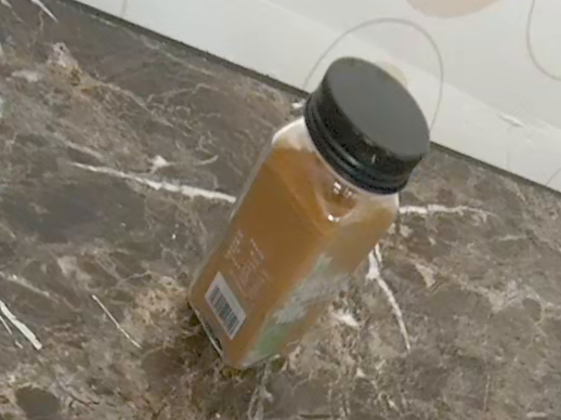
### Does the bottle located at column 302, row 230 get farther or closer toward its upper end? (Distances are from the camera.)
Closer.

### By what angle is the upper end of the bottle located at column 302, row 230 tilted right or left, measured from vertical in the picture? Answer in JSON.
{"direction": "right", "degrees": 34}

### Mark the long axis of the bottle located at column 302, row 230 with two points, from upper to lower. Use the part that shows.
column 400, row 83 and column 218, row 356

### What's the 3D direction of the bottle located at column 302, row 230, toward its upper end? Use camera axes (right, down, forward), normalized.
x=0.51, y=-0.71, z=-0.48

